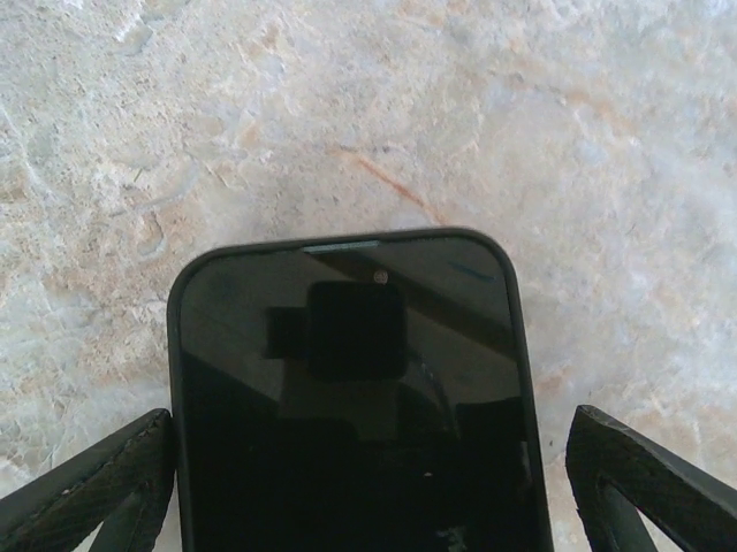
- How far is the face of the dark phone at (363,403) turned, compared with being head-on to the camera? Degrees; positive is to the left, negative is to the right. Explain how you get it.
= Normal (right, down, forward): x=0.08, y=-0.11, z=-0.99
Result: -4
